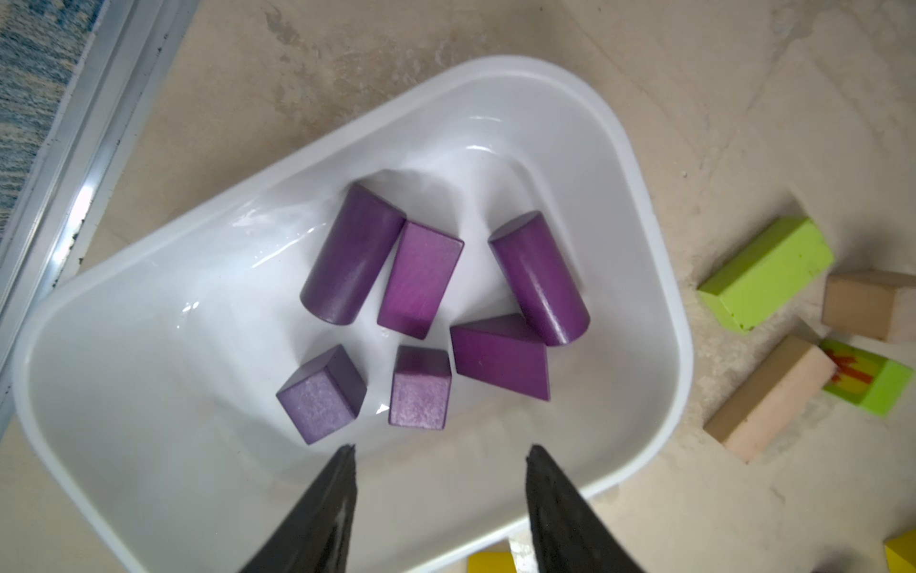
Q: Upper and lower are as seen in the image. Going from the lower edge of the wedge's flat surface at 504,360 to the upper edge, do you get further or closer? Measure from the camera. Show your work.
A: Normal (right, down, forward): [-0.60, 0.30, -0.74]
Result: Closer.
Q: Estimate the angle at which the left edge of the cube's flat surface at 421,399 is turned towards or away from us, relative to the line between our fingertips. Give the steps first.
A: Normal (right, down, forward): [0.10, 0.22, -0.97]
Line between the fingertips: [1.00, -0.01, 0.04]
Result: Towards us by 3 deg.
